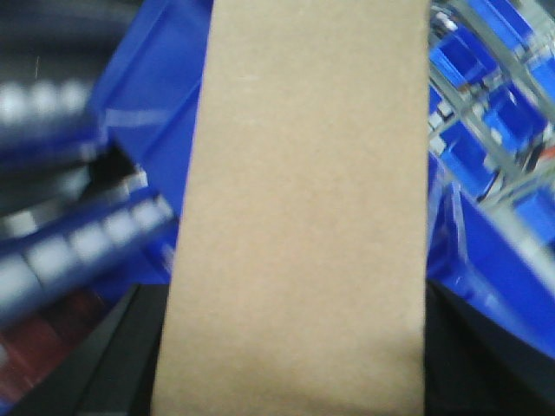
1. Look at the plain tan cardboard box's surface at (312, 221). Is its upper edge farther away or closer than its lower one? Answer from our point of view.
farther away
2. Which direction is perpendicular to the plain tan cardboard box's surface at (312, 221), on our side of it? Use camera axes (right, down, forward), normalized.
(-0.08, -0.20, -0.98)
